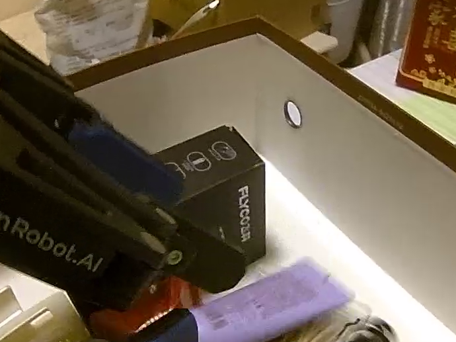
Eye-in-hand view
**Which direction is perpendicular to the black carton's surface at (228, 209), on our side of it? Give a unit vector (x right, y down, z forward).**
x=0.55, y=0.51, z=-0.66

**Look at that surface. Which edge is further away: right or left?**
the right edge

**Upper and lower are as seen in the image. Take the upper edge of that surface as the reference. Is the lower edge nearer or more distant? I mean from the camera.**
more distant

